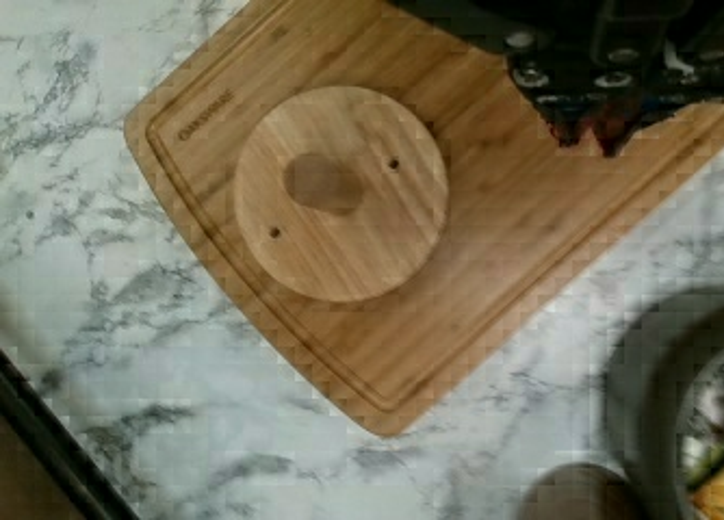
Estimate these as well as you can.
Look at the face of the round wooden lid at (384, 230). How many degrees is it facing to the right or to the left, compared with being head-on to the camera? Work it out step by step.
Normal (right, down, forward): [-0.23, -0.03, -0.97]
Result: To the left by 11 degrees.
